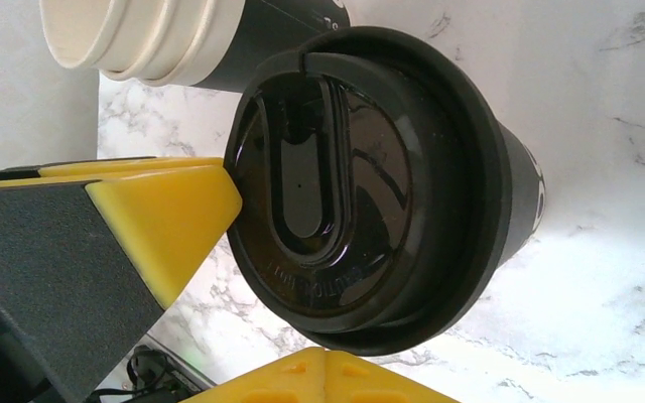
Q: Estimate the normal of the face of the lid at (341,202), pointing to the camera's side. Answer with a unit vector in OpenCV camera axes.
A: (-0.64, 0.06, -0.76)
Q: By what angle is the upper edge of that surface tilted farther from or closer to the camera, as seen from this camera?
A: Closer by 5 deg.
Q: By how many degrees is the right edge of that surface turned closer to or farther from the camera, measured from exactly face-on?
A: Closer by 37 deg.
